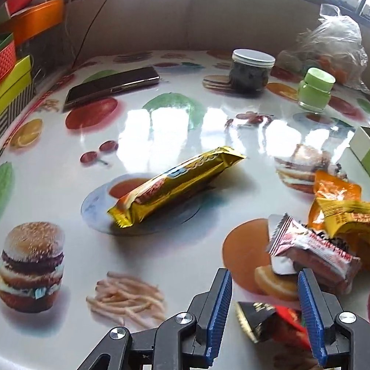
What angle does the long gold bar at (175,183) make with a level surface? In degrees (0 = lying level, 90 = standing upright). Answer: 0°
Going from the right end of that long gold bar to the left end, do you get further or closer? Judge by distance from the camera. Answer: Closer
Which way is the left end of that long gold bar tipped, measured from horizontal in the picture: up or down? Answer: Down
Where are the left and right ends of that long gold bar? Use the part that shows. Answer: (113,223) and (241,148)
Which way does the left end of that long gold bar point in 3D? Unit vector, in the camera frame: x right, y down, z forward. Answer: (-0.80, 0.46, -0.38)
